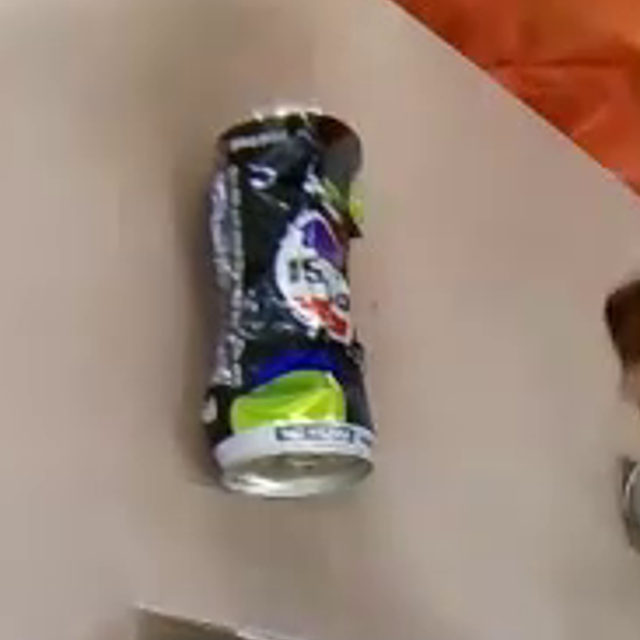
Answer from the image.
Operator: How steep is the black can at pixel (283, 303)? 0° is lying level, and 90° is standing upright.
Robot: 2 degrees
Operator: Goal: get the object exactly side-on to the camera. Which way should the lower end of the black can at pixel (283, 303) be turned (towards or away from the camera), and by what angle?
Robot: turn it 21 degrees away from the camera
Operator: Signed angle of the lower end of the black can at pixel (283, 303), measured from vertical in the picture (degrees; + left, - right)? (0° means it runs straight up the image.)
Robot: -1
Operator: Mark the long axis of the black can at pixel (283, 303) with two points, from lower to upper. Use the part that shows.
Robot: (289, 496) and (285, 110)
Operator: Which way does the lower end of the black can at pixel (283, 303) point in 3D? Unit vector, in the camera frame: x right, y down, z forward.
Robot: x=0.04, y=0.94, z=-0.34
